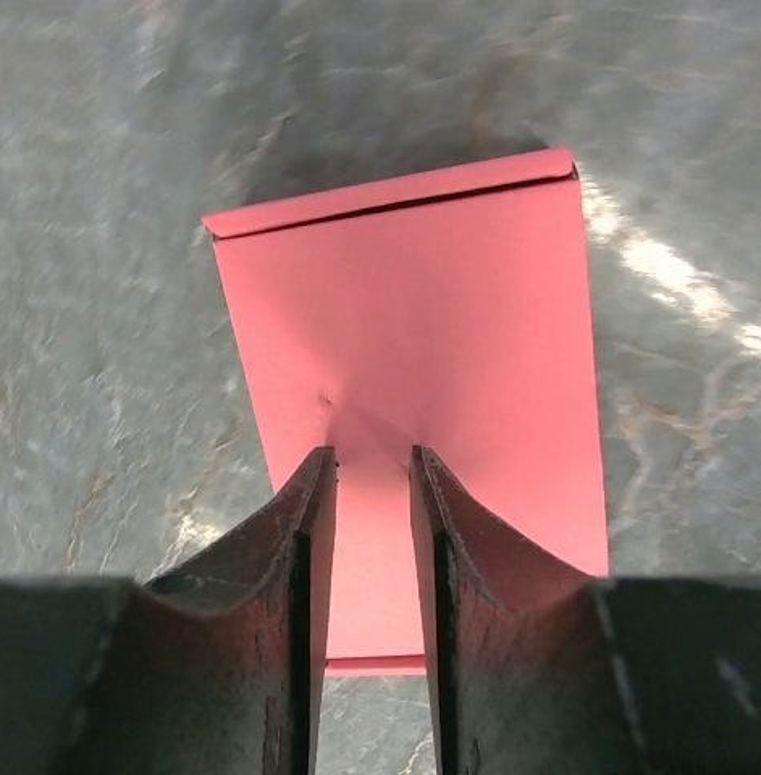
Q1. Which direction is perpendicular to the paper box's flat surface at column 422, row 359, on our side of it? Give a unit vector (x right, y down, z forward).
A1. (-0.12, 0.35, -0.93)

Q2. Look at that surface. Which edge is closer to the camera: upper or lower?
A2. upper

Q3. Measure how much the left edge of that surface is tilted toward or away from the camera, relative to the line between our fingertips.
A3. away by 8°

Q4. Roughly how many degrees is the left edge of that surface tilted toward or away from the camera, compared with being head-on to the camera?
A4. away by 4°

